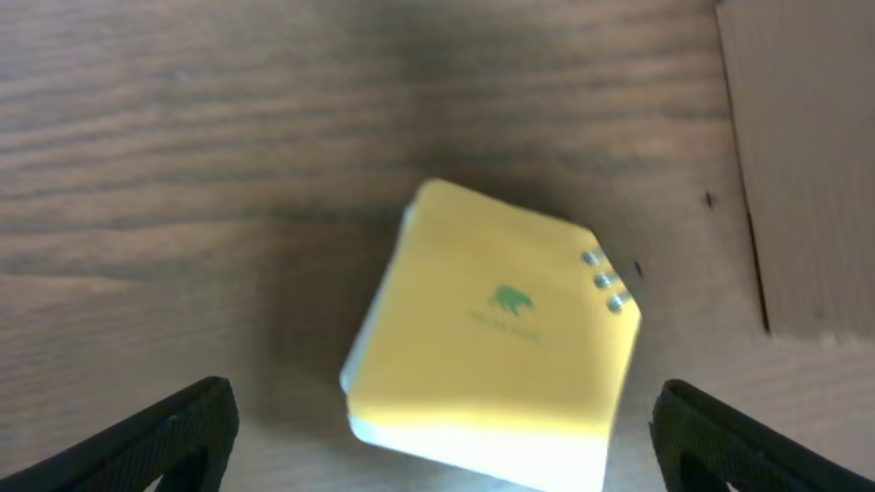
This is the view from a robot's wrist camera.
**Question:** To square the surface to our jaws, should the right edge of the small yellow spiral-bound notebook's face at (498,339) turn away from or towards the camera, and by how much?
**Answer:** turn it towards the camera by 5 degrees

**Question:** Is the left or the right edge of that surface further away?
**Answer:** the right edge

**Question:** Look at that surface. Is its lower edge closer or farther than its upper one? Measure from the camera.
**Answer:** closer

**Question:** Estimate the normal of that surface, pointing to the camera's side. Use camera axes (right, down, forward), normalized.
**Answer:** (0.08, -0.35, -0.93)

